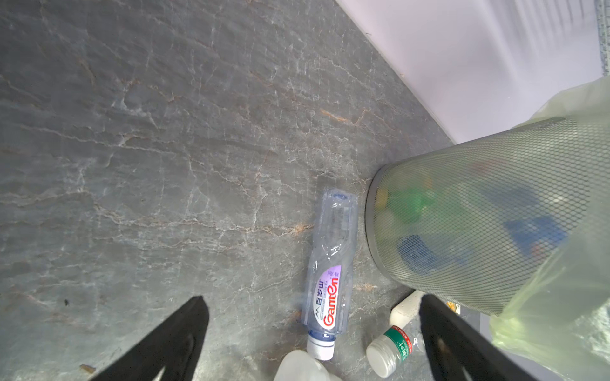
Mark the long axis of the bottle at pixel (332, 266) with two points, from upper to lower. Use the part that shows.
(341, 189) and (321, 360)
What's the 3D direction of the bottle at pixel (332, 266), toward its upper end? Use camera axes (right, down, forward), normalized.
x=0.17, y=-0.93, z=0.32
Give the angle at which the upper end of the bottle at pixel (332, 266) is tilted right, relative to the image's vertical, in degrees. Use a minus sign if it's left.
7
